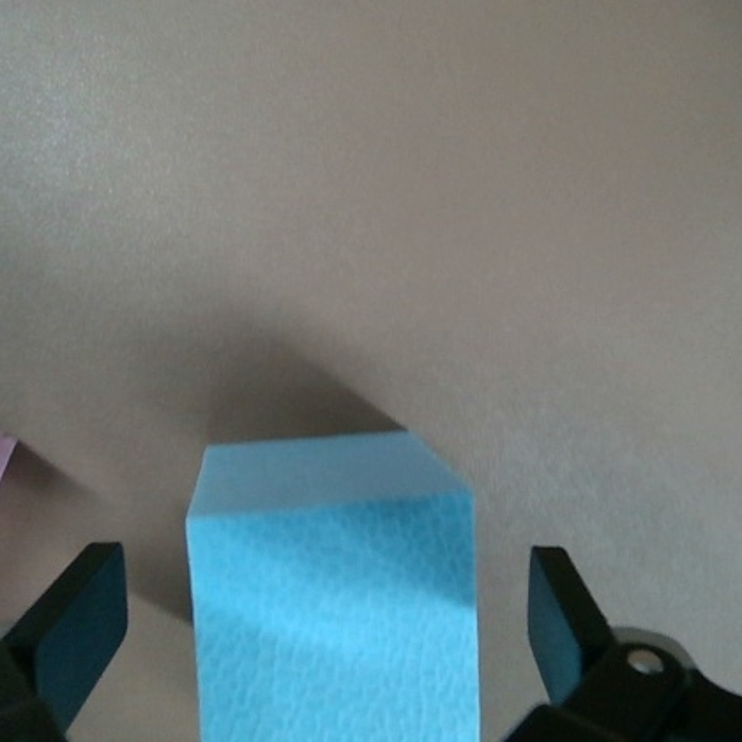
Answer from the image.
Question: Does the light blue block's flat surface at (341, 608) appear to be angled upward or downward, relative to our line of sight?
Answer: Downward.

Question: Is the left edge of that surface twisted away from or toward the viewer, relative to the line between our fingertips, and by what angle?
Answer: 10 degrees toward the viewer.

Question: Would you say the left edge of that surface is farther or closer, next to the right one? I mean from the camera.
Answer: Closer.

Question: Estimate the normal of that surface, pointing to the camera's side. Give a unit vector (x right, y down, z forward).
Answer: (0.17, 0.12, -0.98)

